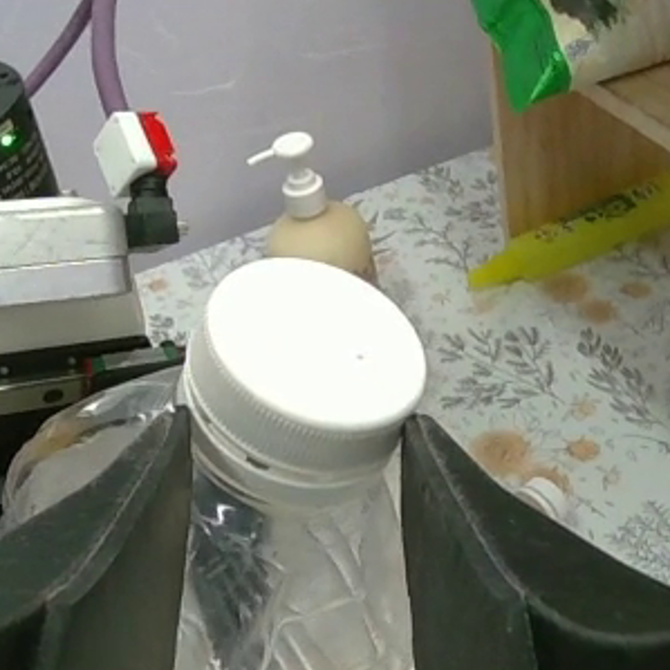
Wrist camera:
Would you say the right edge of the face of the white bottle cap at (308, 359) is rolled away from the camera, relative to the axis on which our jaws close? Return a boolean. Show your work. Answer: Normal (right, down, forward): x=0.24, y=-0.68, z=-0.69
Line between the fingertips: x=1.00, y=0.00, z=0.03
Result: True
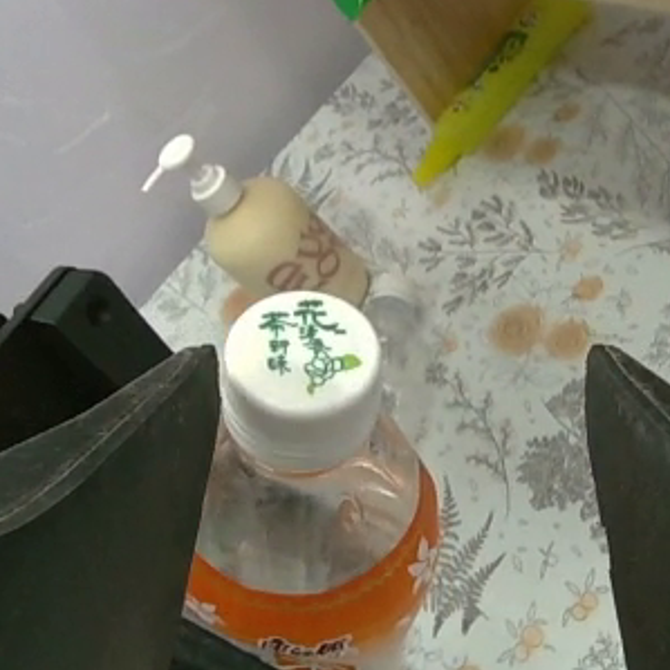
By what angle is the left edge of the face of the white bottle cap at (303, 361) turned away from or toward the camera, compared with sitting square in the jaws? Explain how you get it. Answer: Normal (right, down, forward): x=-0.03, y=-0.51, z=-0.86
Line between the fingertips: x=1.00, y=0.01, z=-0.09
Result: Toward by 2 degrees.
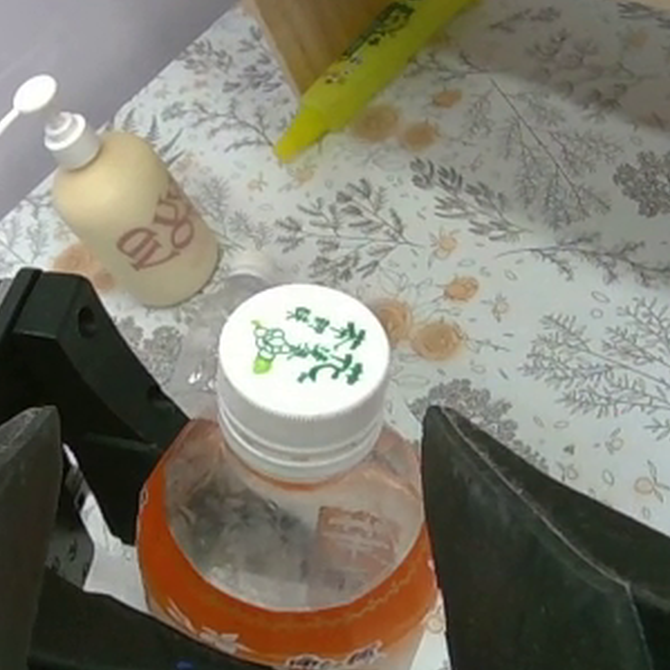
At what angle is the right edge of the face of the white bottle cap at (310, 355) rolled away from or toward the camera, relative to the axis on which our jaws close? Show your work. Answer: Normal (right, down, forward): x=-0.02, y=-0.59, z=-0.81
Line between the fingertips: x=1.00, y=0.00, z=0.09
Result: Toward by 6 degrees.
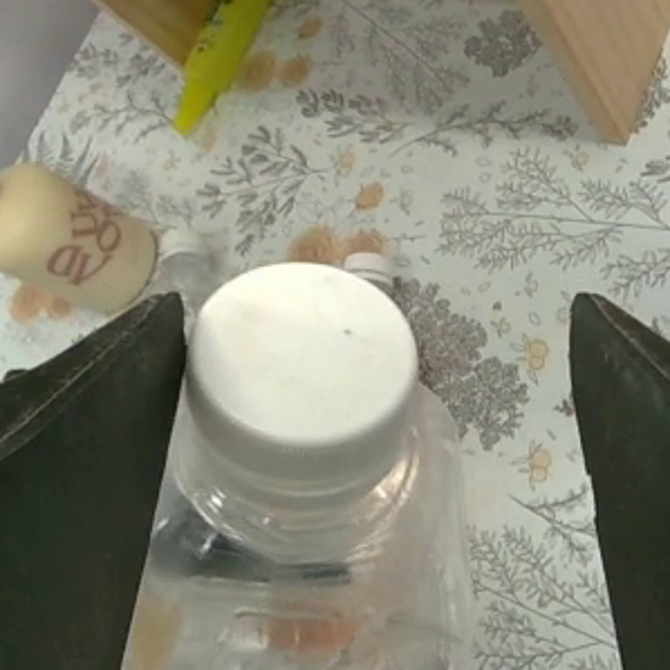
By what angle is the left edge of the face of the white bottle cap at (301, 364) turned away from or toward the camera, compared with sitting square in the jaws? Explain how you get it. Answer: Normal (right, down, forward): x=0.08, y=-0.55, z=-0.83
Line between the fingertips: x=1.00, y=0.01, z=-0.06
Result: Toward by 7 degrees.
